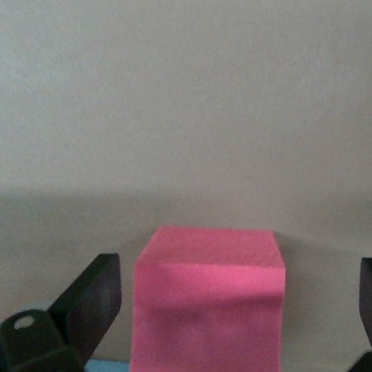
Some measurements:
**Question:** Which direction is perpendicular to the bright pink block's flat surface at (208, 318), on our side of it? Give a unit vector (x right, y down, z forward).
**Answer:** x=-0.10, y=0.15, z=-0.98

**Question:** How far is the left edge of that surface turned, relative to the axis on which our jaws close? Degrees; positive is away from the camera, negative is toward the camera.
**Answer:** -5

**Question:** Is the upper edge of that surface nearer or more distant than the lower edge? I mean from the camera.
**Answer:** Nearer.

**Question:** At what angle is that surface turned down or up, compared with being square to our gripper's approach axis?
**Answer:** Up by 5°.

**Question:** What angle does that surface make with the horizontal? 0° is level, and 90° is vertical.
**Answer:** 1°.

